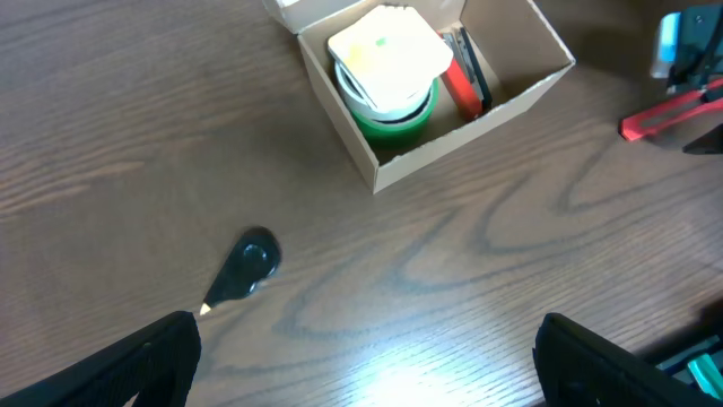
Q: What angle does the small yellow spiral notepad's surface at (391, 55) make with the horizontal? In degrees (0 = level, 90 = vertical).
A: 5 degrees
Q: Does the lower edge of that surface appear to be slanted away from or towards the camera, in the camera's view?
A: Towards
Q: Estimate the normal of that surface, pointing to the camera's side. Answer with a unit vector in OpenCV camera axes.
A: (-0.08, -0.23, -0.97)
